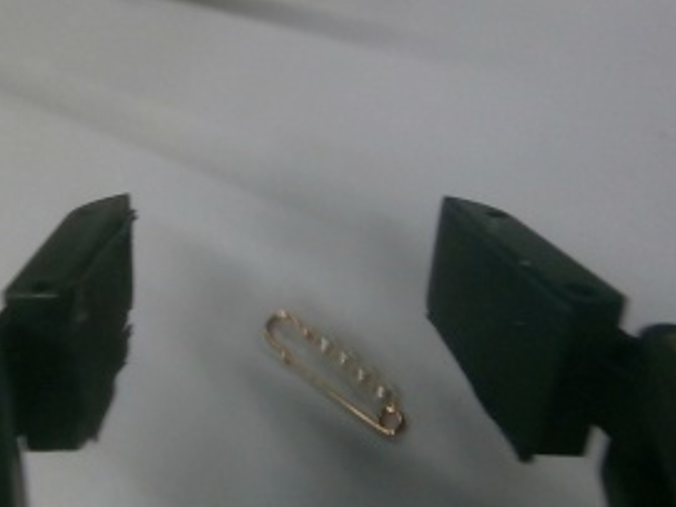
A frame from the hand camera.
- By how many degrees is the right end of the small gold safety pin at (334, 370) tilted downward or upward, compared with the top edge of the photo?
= downward by 37 degrees
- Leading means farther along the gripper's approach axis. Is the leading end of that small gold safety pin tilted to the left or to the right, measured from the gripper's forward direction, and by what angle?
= to the left by 49 degrees
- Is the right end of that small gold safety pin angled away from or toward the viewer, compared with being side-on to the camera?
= toward the viewer
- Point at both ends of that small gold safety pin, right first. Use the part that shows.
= (406, 425) and (267, 319)
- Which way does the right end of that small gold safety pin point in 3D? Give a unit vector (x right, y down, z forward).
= [0.80, 0.52, -0.30]
